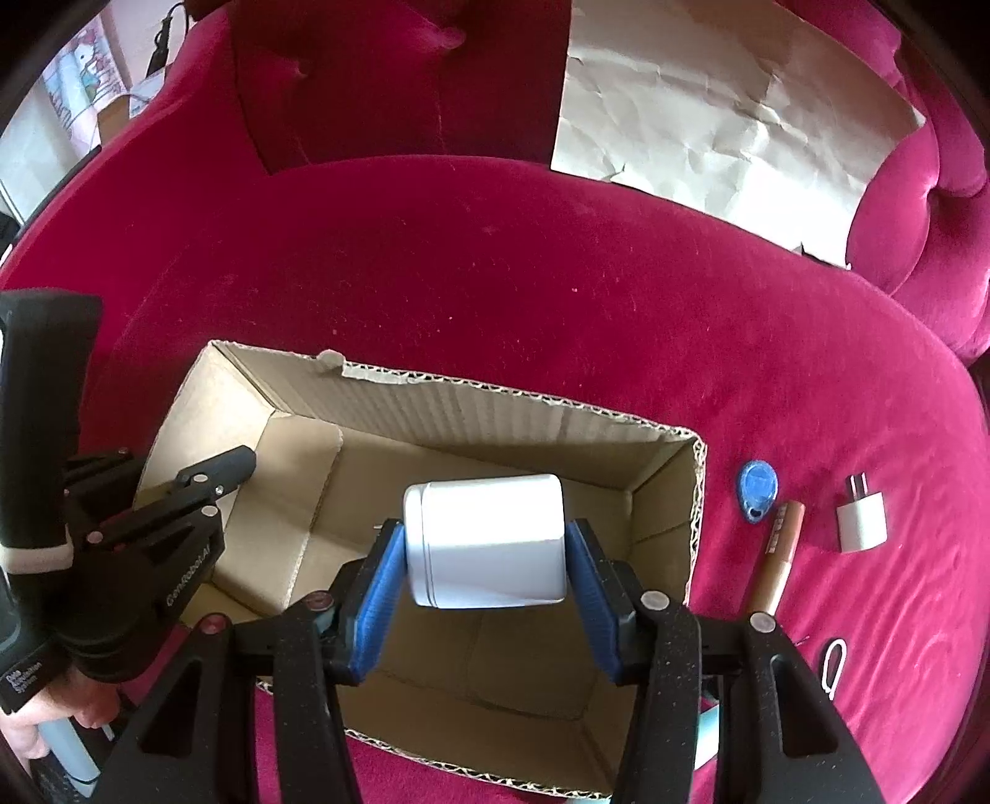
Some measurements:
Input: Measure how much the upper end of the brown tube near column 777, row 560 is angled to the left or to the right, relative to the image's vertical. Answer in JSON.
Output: {"direction": "right", "degrees": 18}
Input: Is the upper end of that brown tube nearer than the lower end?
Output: no
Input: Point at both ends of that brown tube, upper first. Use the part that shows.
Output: column 793, row 501 and column 756, row 617
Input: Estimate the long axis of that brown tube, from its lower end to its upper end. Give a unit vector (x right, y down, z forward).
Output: x=0.44, y=-0.85, z=0.29
